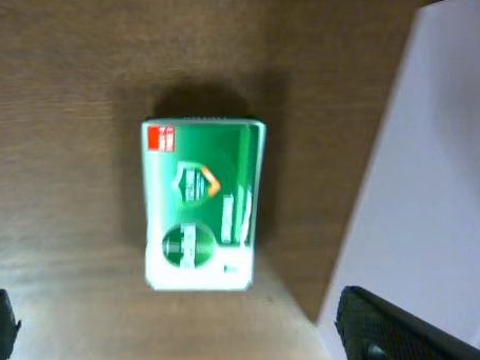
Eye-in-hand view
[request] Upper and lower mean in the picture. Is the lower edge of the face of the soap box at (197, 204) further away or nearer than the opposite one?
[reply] further away
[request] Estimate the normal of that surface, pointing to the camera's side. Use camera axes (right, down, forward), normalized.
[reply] [0.15, 0.29, -0.94]
